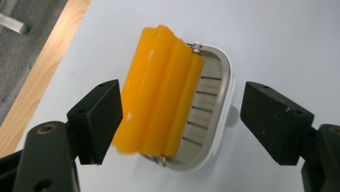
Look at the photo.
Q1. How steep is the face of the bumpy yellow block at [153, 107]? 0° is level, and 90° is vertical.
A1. 43 degrees.

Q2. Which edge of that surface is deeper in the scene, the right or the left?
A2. The right edge.

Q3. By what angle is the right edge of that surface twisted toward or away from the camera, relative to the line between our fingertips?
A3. Away from the camera by 32 degrees.

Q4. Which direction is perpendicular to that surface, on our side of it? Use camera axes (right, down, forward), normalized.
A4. (0.53, 0.08, -0.84)

